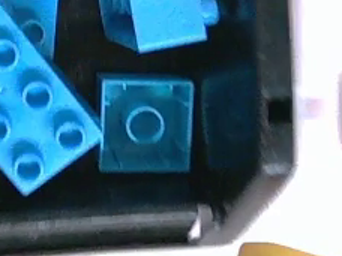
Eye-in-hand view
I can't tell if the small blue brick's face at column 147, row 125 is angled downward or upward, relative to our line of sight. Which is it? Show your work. Normal (right, down, forward): x=0.20, y=0.16, z=-0.97
Result: Downward
